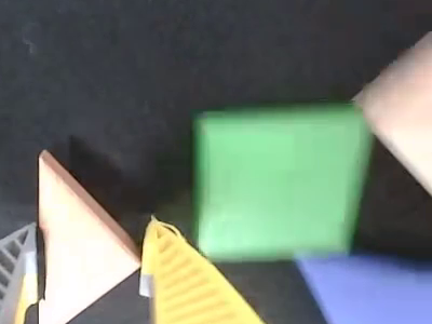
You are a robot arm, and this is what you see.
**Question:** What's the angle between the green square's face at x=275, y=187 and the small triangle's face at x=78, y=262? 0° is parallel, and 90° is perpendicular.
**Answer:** 14 degrees

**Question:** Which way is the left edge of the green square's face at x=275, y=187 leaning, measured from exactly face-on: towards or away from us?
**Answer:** towards

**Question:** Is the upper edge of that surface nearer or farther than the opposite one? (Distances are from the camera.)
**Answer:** nearer

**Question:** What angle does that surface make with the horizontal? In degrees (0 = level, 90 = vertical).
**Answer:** 1 degree

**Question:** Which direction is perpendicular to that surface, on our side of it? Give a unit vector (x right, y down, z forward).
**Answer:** (0.24, 0.41, -0.88)

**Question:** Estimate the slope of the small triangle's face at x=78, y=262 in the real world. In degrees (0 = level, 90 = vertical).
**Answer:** 14 degrees

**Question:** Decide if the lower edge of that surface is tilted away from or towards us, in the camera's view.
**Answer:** away

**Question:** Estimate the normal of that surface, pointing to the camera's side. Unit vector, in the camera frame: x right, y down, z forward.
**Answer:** (0.09, 0.25, -0.97)

